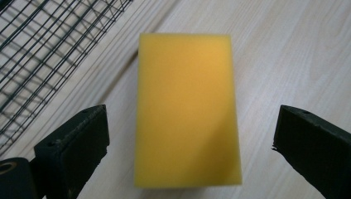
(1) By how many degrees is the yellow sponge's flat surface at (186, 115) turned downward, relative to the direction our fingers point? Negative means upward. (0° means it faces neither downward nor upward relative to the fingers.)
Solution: -30
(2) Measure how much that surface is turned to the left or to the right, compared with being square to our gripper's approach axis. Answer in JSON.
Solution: {"direction": "right", "degrees": 3}
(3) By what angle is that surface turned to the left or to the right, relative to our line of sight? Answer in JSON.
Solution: {"direction": "right", "degrees": 6}
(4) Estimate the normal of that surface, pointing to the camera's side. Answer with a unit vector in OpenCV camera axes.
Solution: x=0.04, y=-0.19, z=-0.98
